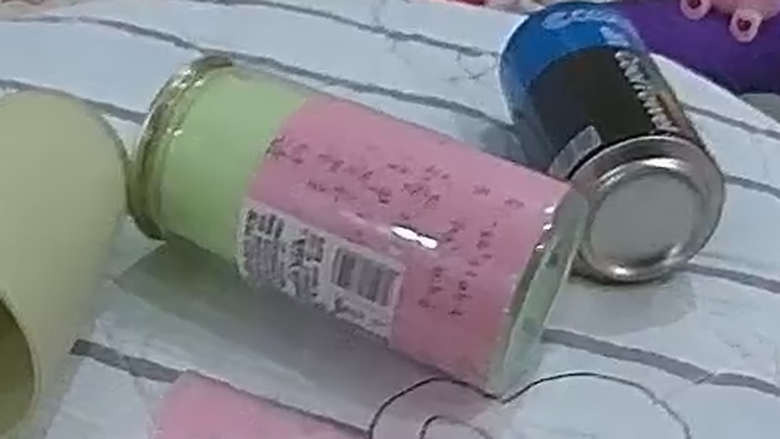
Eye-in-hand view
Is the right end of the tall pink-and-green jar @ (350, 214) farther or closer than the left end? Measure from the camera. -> Closer.
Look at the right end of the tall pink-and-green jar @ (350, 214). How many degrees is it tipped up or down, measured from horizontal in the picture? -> 24 degrees down.
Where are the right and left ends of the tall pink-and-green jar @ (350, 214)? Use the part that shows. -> (556, 308) and (144, 122)
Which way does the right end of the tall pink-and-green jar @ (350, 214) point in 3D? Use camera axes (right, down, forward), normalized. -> [0.87, 0.39, -0.31]
